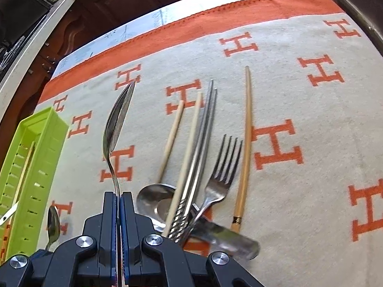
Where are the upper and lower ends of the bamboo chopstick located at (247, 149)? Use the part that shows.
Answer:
(247, 65) and (234, 232)
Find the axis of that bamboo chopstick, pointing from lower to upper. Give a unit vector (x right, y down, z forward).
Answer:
(0.18, -0.88, 0.44)
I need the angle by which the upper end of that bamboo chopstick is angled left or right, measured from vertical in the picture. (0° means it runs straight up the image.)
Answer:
4° right
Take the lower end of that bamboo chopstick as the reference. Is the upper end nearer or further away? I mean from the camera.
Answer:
Further away
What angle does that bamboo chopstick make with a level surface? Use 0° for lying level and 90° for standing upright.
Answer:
1°
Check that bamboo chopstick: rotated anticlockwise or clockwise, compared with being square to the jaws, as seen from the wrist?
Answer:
Clockwise
